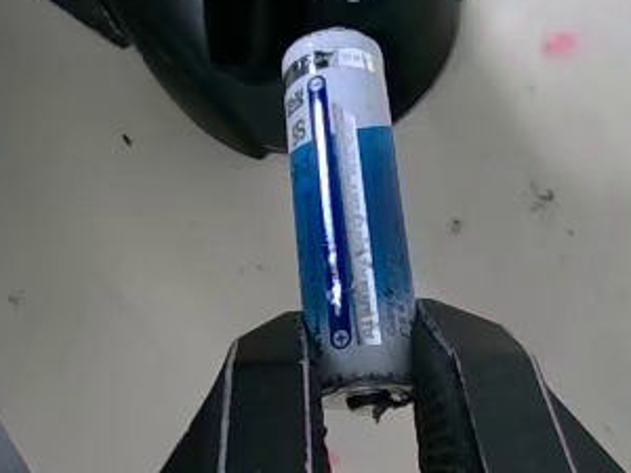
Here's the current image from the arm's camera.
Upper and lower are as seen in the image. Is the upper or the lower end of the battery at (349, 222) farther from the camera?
Upper.
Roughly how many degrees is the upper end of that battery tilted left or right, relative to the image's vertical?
Left by 8°.
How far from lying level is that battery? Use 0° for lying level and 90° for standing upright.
20°.
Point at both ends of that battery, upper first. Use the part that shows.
(321, 30) and (375, 409)
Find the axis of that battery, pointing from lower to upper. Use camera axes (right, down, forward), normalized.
x=-0.10, y=-0.83, z=0.55
